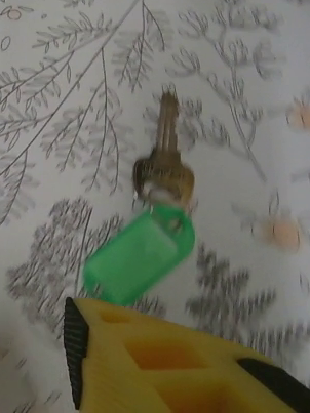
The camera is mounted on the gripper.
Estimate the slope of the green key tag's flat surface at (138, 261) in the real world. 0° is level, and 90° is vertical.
3 degrees.
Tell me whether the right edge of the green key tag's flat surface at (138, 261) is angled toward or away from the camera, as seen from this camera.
Away from the camera.
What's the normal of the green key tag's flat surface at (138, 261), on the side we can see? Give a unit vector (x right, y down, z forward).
(0.38, -0.20, -0.90)
